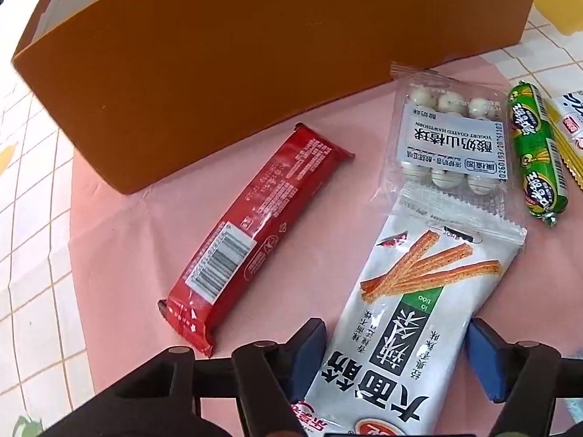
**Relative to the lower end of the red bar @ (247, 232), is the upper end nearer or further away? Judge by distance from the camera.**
Further away

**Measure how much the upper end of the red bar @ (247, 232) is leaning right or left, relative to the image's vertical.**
Right by 35 deg

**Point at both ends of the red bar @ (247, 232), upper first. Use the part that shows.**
(324, 131) and (178, 337)

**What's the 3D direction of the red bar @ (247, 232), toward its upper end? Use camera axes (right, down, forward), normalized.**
[0.57, -0.78, 0.25]

